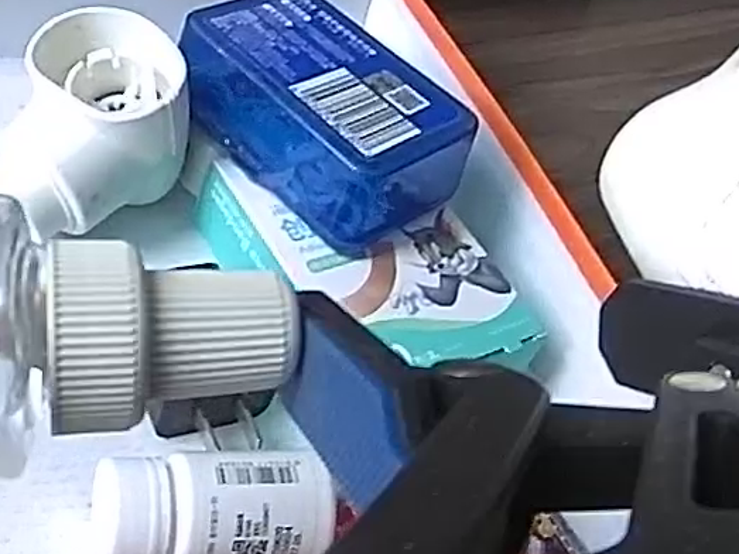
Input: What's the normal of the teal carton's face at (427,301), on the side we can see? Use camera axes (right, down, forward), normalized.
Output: x=0.33, y=-0.64, z=-0.70
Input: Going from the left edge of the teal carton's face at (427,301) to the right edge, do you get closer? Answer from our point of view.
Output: Nope
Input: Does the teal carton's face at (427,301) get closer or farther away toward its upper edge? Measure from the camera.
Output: Farther away
